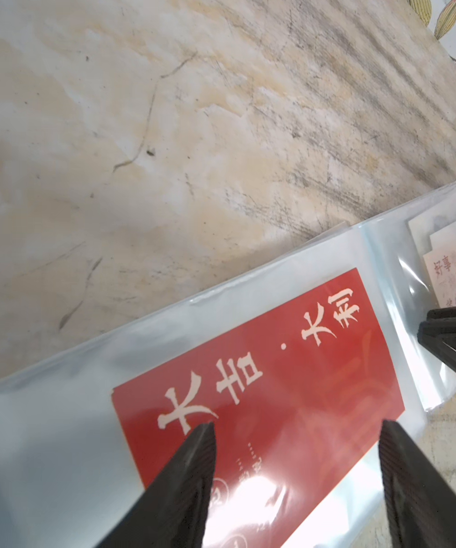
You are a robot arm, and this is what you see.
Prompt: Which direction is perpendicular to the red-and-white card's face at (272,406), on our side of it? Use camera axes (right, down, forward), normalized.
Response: x=0.36, y=-0.20, z=-0.91

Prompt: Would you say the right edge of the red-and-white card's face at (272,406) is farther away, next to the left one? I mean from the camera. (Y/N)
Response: Y

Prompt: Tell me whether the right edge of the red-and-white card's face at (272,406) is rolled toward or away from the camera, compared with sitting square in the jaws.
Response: Away.

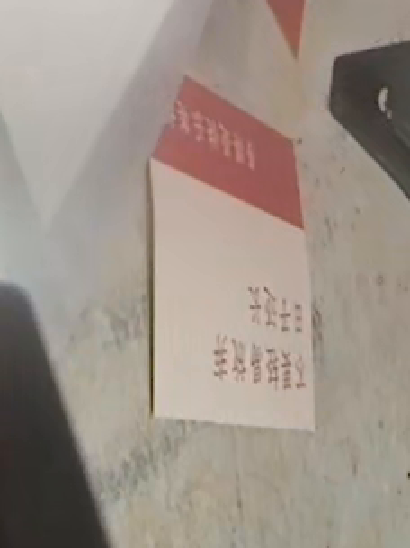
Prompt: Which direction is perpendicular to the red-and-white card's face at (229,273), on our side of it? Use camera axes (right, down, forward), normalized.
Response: x=0.93, y=-0.05, z=-0.36

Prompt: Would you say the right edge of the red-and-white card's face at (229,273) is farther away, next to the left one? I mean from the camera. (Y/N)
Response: Y

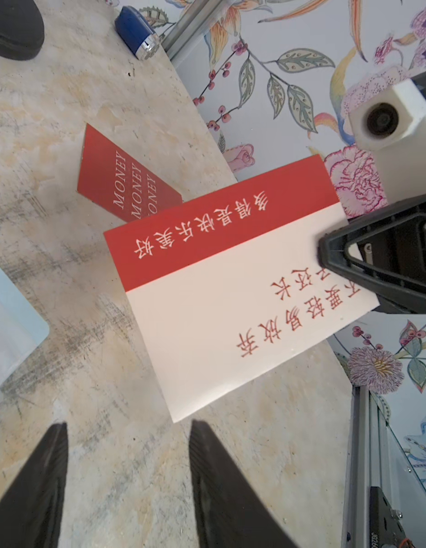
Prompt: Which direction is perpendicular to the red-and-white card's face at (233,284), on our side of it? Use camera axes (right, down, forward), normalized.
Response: x=0.47, y=-0.12, z=-0.87

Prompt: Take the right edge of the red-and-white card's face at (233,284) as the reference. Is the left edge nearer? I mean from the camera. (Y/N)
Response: Y

